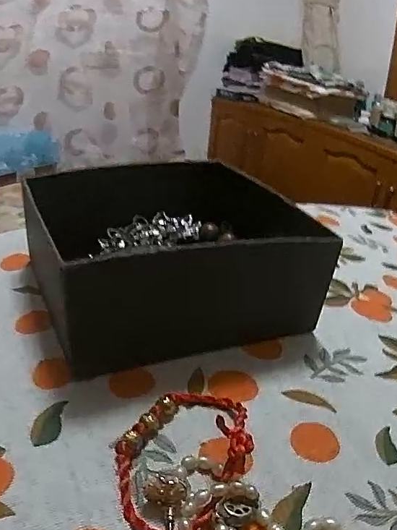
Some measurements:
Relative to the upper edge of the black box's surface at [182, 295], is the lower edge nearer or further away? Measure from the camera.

further away

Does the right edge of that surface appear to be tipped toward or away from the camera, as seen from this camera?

away

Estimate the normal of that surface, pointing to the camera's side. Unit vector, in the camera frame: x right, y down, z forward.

[0.42, 0.48, -0.77]

